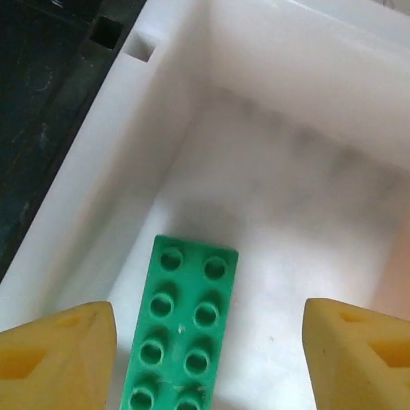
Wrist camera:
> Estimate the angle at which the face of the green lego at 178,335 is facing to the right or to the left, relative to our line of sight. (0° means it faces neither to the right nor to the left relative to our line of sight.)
to the left by 5 degrees
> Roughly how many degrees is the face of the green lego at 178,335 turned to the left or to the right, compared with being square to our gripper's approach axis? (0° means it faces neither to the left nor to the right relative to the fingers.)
to the left by 1 degree
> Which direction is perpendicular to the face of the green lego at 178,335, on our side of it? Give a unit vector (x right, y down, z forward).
x=-0.02, y=-0.06, z=-1.00
